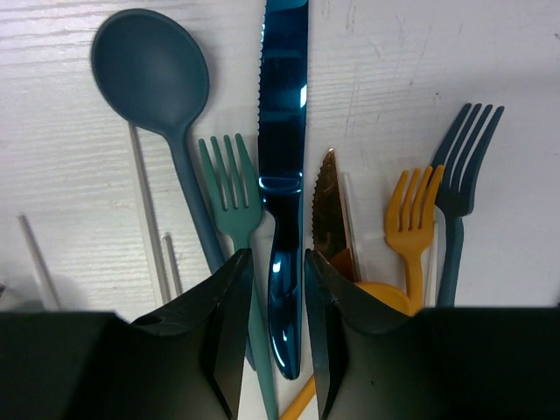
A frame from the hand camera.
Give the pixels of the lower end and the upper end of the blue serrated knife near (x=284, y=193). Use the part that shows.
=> (x=287, y=378) and (x=281, y=0)
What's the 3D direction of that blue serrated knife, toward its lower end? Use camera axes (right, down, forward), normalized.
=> x=0.02, y=0.94, z=0.34
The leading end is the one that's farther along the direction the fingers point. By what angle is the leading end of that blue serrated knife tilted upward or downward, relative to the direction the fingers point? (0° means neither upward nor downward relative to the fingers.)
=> up by 61°
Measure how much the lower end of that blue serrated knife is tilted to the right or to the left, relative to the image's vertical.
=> right by 1°
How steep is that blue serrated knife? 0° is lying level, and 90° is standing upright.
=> 0°
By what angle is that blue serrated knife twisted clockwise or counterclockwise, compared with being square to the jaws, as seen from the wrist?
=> CCW by 1°
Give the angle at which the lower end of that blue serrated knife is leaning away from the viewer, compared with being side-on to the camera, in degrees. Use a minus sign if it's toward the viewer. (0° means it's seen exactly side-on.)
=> 22
